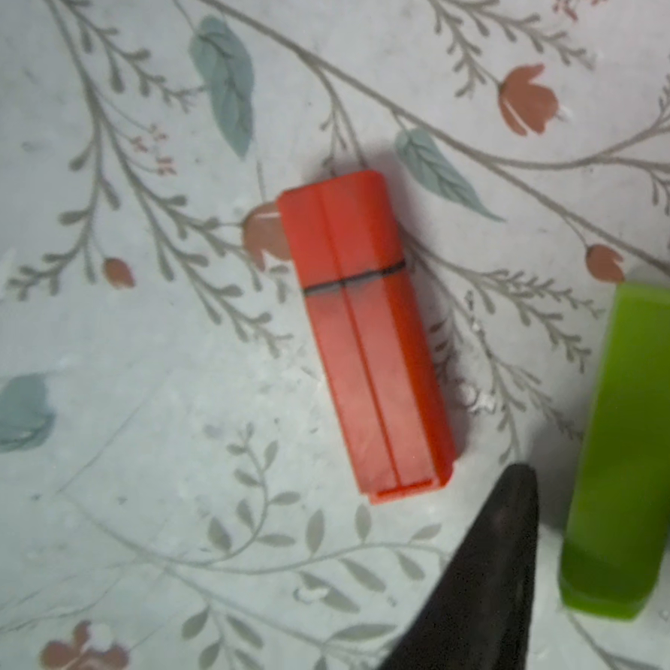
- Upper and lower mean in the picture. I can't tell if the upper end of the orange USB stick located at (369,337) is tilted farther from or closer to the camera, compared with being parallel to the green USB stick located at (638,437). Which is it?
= Farther
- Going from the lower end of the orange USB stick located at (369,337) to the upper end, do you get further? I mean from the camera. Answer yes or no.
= No
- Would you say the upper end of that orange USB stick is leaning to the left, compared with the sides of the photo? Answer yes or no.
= Yes
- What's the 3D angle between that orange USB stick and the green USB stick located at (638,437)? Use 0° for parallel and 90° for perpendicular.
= 25°
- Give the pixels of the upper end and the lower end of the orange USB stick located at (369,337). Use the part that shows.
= (324,180) and (416,500)
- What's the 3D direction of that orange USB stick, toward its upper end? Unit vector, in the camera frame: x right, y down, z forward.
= x=-0.31, y=-0.94, z=-0.16
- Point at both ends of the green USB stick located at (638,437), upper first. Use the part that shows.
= (668,289) and (602,620)
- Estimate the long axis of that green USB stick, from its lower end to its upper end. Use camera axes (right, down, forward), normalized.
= x=0.08, y=-0.93, z=-0.36
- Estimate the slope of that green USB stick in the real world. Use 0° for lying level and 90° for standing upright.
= 1°
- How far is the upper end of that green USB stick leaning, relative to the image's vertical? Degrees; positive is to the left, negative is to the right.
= -11
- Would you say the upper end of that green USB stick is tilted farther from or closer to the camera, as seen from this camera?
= Closer
